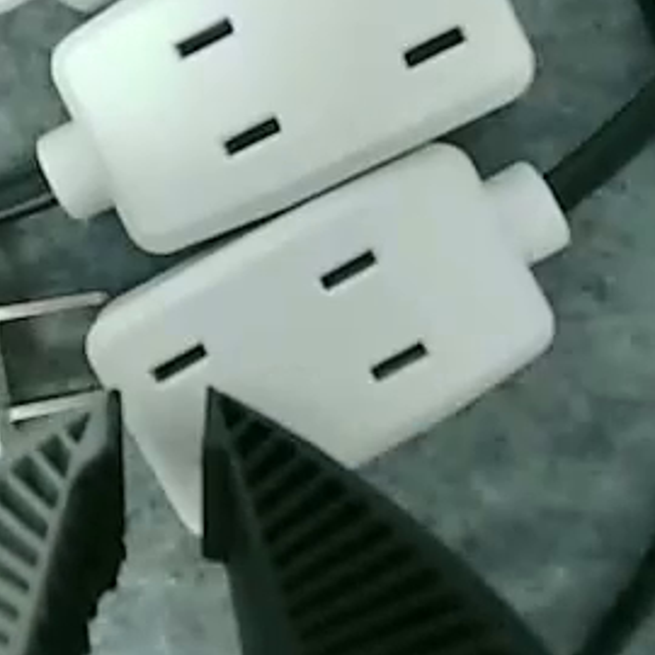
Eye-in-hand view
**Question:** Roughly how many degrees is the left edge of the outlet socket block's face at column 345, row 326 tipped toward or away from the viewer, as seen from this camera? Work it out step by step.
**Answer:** Normal (right, down, forward): x=0.05, y=0.24, z=-0.97
Result: 4° toward the viewer

